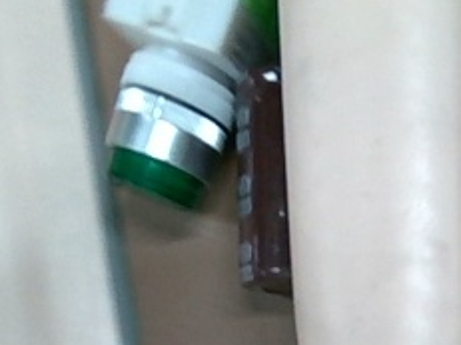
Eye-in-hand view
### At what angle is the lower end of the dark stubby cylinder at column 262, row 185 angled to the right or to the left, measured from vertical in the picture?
1° to the right

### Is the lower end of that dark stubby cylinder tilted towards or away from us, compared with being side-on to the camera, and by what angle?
11° towards us

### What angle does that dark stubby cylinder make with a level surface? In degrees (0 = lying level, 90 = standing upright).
3°

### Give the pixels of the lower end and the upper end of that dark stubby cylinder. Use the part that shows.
column 264, row 295 and column 260, row 65

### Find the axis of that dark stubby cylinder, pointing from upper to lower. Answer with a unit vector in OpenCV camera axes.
(-0.01, 0.98, -0.21)

